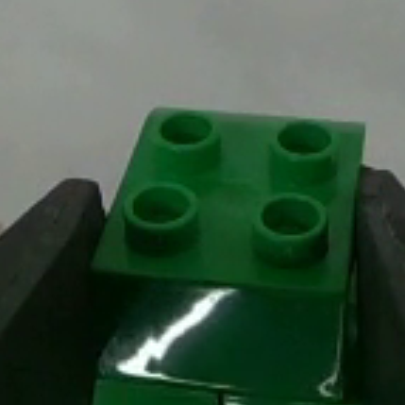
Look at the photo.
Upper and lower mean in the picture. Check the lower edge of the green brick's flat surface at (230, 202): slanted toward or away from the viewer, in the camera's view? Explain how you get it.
Normal (right, down, forward): [-0.04, -0.75, -0.66]
Result: Toward the viewer.

